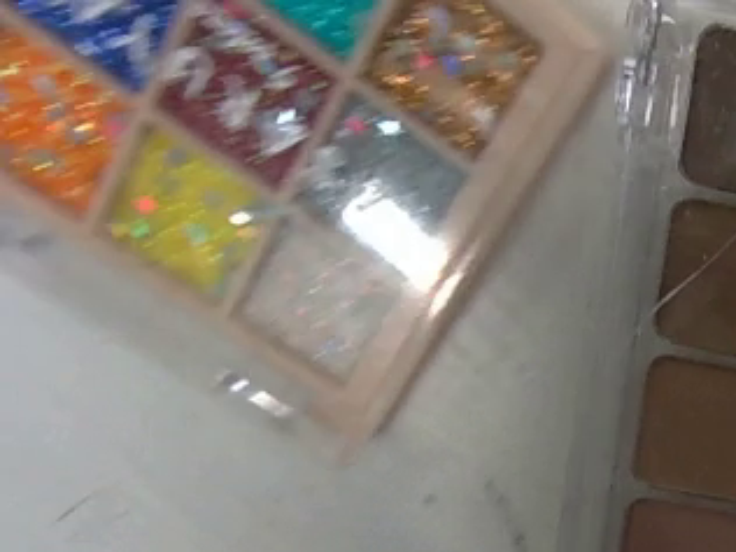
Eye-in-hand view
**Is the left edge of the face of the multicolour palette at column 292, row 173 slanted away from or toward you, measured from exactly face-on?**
Away

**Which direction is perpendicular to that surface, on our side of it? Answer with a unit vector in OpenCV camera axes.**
(-0.27, 0.17, -0.95)

